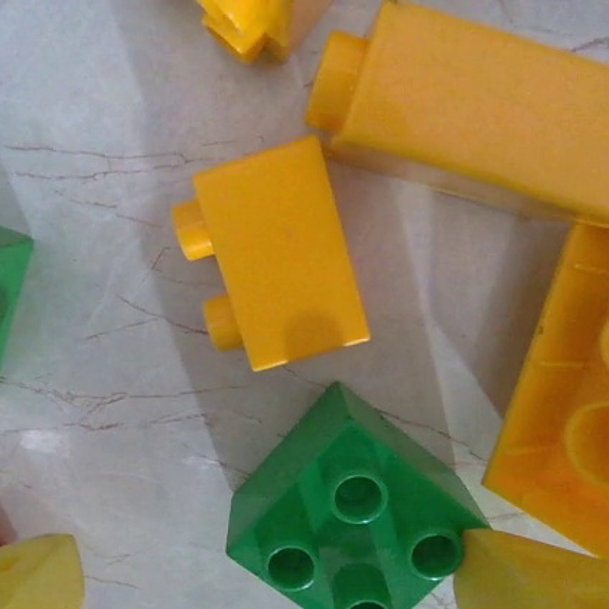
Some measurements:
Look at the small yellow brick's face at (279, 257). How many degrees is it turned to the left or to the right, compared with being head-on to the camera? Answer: 0 degrees
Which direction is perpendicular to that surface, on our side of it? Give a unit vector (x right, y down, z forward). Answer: [0.05, 0.19, -0.98]
